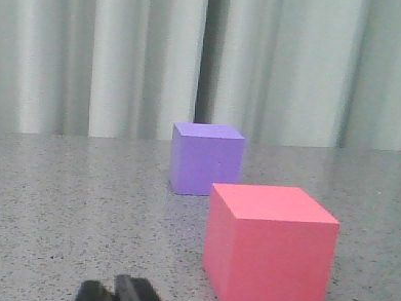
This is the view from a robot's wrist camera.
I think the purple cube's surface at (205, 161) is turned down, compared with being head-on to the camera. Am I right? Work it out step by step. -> Normal (right, down, forward): x=0.19, y=0.27, z=-0.94
Result: yes
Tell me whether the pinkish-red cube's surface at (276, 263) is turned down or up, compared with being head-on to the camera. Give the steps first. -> Normal (right, down, forward): x=0.17, y=0.27, z=-0.95
Result: down
